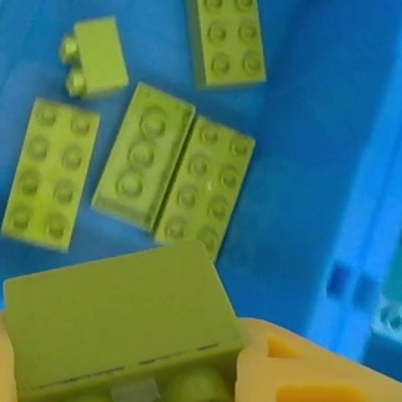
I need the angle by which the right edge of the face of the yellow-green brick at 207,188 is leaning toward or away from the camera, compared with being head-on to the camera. 15 degrees away
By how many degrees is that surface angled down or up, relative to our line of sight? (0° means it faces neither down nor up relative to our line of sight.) 0 degrees
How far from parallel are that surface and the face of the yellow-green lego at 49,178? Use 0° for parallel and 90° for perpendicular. 4 degrees
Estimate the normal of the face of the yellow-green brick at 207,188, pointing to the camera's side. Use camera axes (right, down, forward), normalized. (0.25, 0.01, -0.97)
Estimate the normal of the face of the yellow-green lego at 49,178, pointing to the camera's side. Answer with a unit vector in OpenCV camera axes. (0.31, 0.01, -0.95)
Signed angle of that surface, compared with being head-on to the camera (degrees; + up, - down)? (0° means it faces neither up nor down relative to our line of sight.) 2
